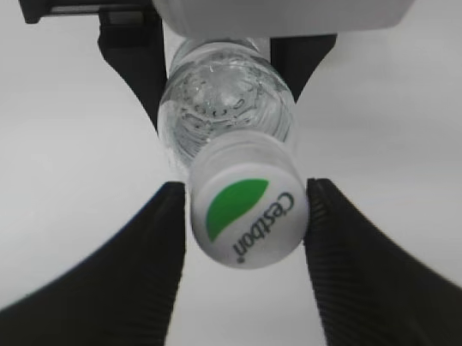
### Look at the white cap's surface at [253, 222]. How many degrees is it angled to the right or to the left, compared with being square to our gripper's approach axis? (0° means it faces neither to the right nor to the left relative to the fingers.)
to the right by 5 degrees

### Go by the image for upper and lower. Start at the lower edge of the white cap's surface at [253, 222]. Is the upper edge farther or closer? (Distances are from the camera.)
closer

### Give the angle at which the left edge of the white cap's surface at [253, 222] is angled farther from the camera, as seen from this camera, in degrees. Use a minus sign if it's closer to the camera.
-8

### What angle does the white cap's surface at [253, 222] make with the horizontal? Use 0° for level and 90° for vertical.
1 degree

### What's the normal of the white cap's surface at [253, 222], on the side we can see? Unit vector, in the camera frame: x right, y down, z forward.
x=0.06, y=0.40, z=-0.91

